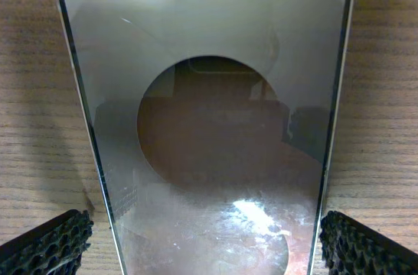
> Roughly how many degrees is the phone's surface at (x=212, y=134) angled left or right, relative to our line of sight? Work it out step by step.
Normal (right, down, forward): [0.01, 0.35, -0.94]
Result: 1° right.
